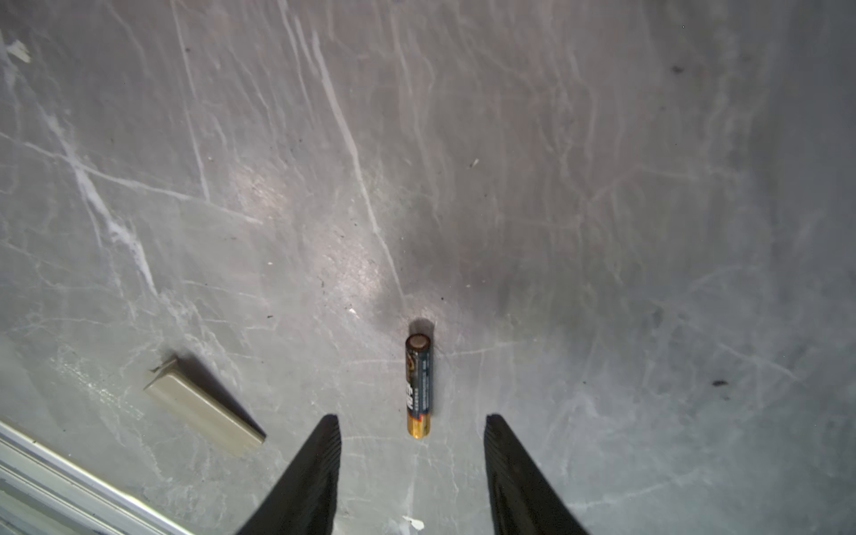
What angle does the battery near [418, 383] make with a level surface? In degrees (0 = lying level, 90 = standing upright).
1°.

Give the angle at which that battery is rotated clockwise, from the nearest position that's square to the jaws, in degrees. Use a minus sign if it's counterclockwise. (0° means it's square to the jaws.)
-1

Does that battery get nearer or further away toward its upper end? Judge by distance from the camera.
Nearer.

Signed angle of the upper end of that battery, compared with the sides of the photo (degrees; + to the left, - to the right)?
0

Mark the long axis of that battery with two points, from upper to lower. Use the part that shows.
[418, 333] and [419, 438]

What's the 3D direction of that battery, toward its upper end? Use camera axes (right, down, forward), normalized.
[0.01, -0.92, -0.39]

